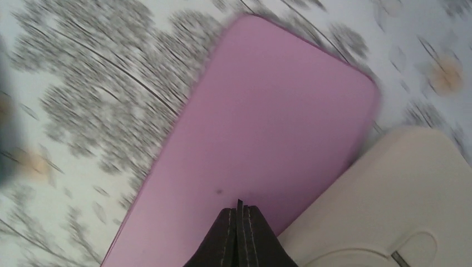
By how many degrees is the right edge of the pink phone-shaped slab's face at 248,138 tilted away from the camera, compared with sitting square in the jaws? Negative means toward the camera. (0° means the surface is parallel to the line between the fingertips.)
2
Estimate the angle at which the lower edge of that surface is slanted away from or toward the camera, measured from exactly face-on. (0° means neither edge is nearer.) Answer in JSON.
{"direction": "away", "degrees": 3}
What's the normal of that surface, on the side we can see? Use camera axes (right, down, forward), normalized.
[-0.01, 0.03, -1.00]
